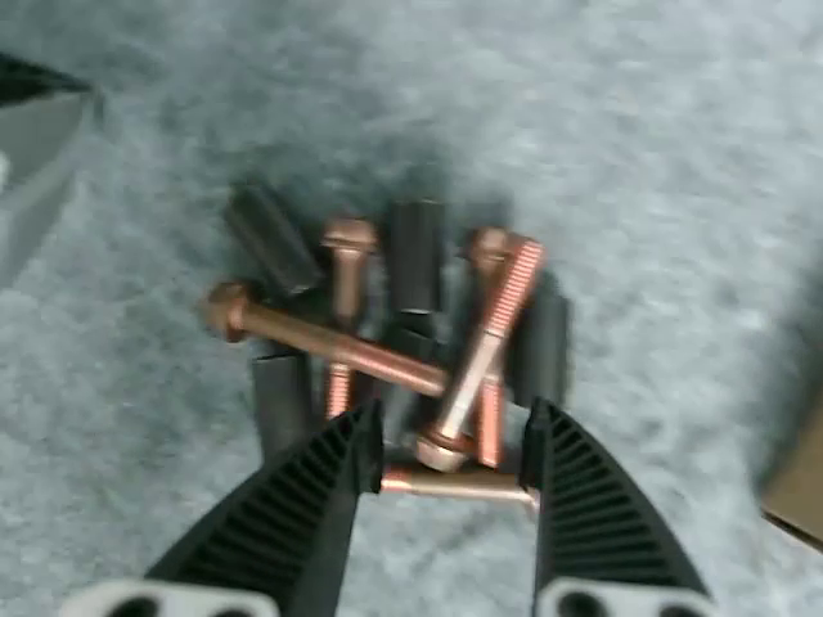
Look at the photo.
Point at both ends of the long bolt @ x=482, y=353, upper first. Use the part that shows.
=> x=535, y=241 and x=428, y=466
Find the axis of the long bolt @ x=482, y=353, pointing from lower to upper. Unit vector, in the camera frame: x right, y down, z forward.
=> [0.42, -0.90, -0.08]
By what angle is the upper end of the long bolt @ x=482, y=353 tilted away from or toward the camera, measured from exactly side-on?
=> Toward by 6°
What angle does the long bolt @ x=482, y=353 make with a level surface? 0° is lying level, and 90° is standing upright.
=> 6°
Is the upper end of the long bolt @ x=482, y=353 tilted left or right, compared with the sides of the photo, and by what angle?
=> Right by 25°
